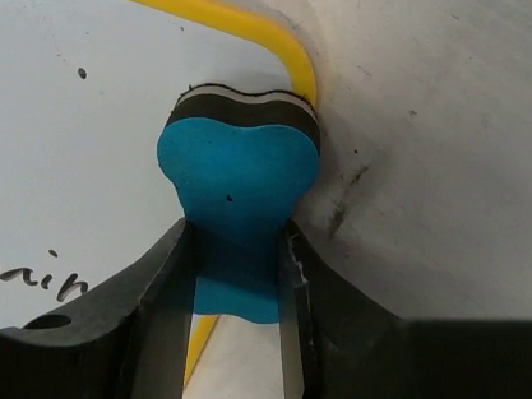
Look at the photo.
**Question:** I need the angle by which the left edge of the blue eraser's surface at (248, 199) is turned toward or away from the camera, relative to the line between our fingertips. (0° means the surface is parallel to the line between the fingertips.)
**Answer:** 0°

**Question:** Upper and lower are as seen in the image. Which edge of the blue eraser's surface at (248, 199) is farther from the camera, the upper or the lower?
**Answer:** the lower edge

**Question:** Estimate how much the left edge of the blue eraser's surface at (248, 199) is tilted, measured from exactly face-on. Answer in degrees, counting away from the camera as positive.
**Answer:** 2

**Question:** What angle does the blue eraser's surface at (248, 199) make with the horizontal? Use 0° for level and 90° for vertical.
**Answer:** 39°

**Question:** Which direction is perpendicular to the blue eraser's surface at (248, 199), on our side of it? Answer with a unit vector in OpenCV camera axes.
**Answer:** (0.00, 0.62, -0.78)

